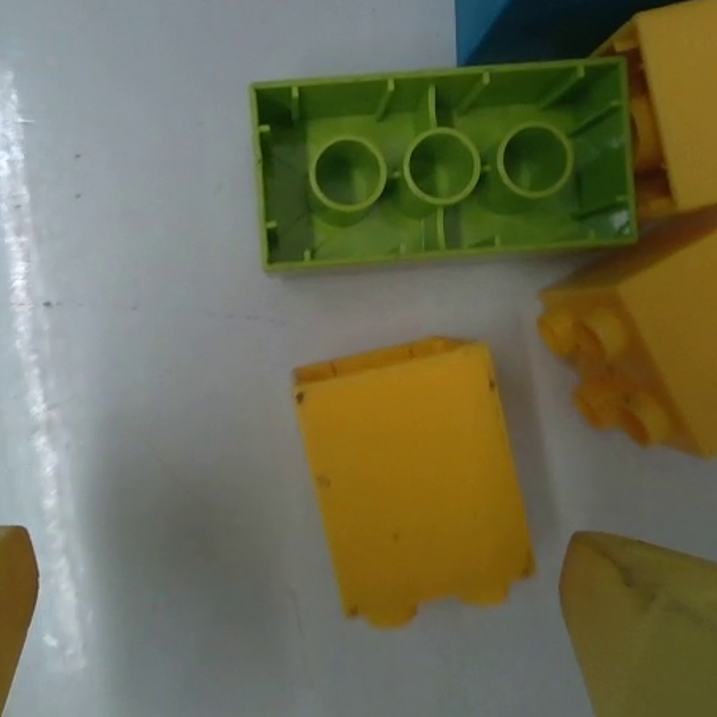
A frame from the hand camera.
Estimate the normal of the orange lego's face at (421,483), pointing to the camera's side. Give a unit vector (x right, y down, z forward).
[0.10, 0.11, -0.99]
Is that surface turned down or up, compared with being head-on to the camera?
down
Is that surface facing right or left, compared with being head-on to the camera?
right
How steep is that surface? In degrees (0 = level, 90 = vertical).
2°
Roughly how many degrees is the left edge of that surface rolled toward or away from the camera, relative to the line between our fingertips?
toward by 1°
